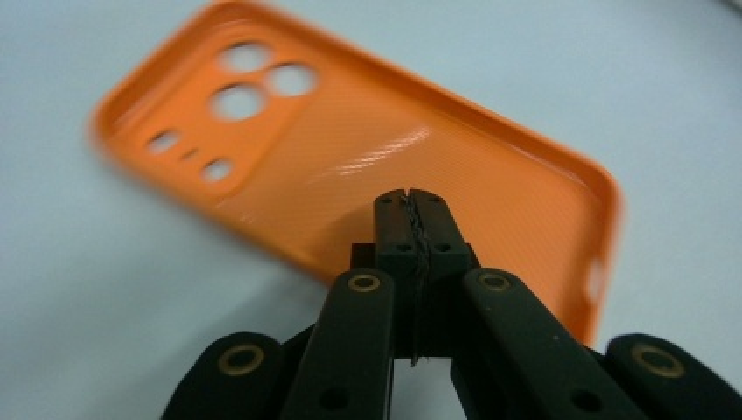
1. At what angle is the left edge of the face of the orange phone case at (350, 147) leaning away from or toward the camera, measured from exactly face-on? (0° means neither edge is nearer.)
toward by 5 deg
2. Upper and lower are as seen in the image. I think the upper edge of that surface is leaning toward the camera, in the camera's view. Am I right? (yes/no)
no
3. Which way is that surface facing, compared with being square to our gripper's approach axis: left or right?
right
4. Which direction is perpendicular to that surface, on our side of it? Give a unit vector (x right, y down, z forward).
[0.12, -0.42, -0.90]
